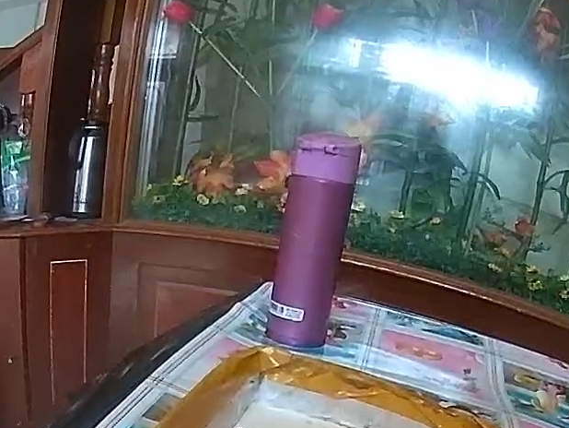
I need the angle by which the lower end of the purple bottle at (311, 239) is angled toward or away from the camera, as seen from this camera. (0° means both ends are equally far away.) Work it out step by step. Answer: Ends: lower (292, 347); upper (330, 133)
Axis, upper to lower (right, down, forward): (-0.15, 0.99, 0.06)
Result: 6 degrees away
